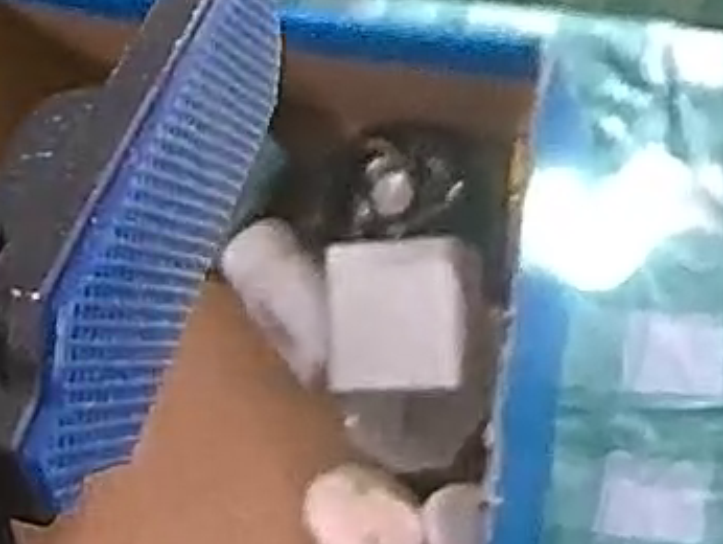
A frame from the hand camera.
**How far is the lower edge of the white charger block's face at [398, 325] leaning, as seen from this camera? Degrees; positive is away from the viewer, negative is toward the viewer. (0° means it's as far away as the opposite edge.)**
-4

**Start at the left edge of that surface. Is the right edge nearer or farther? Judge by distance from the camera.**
Nearer.

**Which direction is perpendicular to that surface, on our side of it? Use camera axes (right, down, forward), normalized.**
(-0.46, -0.10, -0.88)

